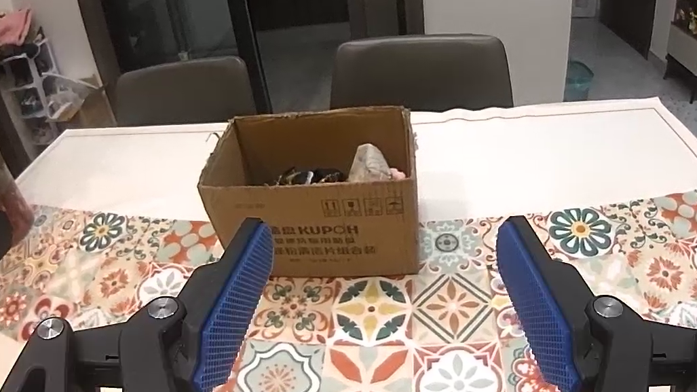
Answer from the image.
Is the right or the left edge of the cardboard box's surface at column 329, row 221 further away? Left
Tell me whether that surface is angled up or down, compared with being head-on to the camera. Down
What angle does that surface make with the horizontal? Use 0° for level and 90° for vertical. 89 deg
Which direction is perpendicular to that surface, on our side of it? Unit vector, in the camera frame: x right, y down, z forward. [-0.08, 0.67, -0.74]
